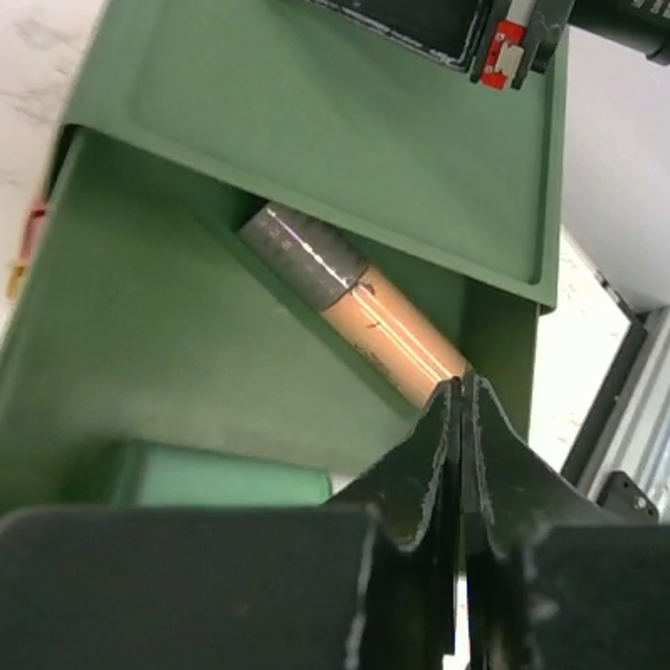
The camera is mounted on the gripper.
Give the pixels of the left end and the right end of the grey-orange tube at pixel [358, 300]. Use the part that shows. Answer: [263, 208] and [448, 389]
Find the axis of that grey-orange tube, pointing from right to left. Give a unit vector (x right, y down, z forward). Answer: [-0.69, -0.65, -0.31]
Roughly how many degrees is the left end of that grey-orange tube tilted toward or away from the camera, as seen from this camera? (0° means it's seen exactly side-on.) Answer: Toward the camera by 18°.
